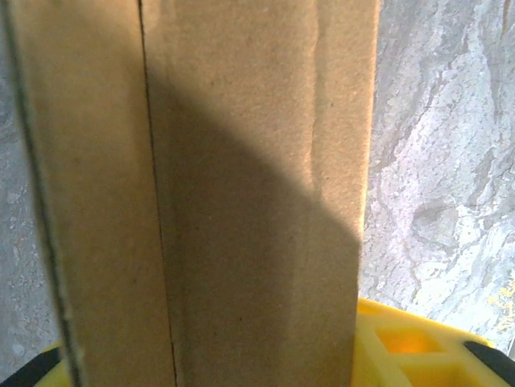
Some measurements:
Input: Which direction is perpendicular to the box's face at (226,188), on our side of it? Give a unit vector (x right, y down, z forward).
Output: x=0.14, y=0.24, z=-0.96
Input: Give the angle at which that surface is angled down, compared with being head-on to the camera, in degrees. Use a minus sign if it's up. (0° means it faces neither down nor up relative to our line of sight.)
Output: 13
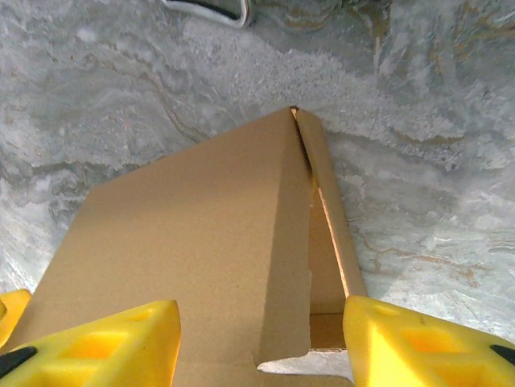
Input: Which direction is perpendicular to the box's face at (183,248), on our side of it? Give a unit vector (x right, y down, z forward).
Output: x=-0.54, y=-0.55, z=-0.64
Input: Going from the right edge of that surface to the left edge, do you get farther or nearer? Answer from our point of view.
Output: Farther
